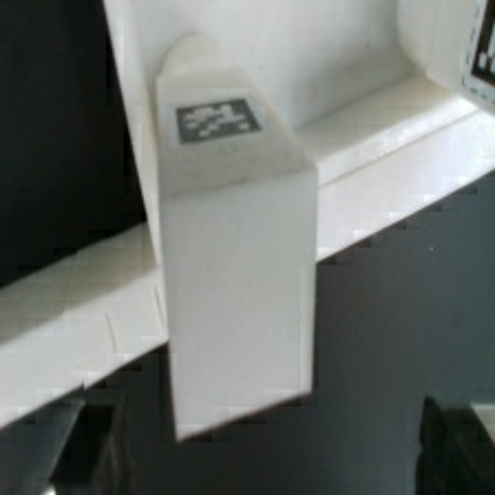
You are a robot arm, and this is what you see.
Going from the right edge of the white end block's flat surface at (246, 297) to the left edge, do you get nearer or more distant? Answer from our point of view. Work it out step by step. Normal (right, down, forward): (0.24, 0.38, -0.89)
Result: nearer
